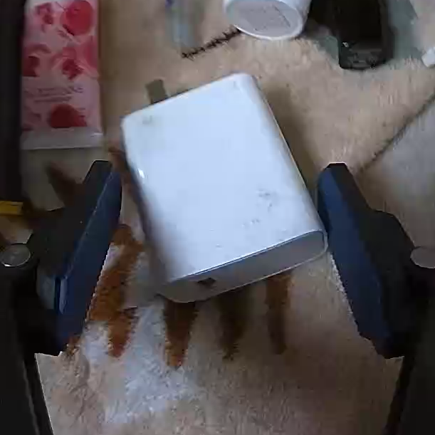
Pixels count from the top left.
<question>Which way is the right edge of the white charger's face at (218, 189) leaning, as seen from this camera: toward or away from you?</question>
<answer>toward me</answer>
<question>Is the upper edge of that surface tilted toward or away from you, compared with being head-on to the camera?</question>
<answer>away from me</answer>
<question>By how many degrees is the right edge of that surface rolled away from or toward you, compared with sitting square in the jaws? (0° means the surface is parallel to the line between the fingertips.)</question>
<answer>13° toward me</answer>
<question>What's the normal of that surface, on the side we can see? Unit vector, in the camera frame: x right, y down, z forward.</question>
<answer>(-0.22, -0.30, -0.93)</answer>
